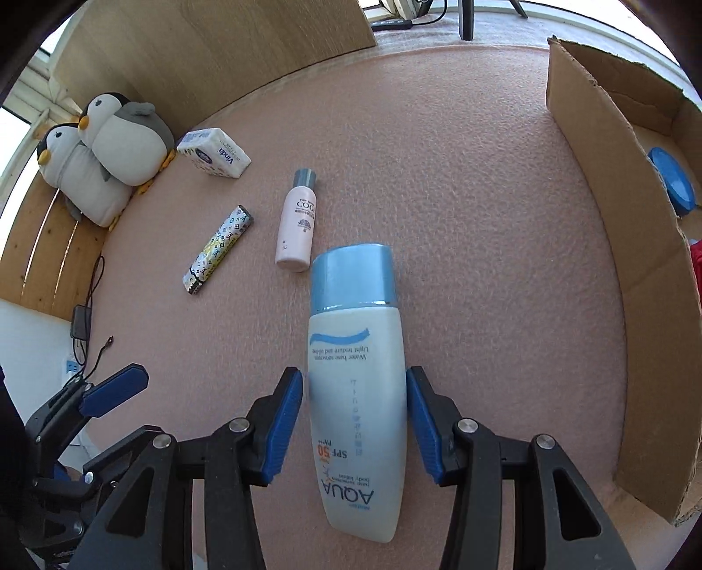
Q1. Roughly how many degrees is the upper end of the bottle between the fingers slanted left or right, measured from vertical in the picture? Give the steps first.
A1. Ends: upper (350, 244); lower (367, 543)
Result: 3 deg left

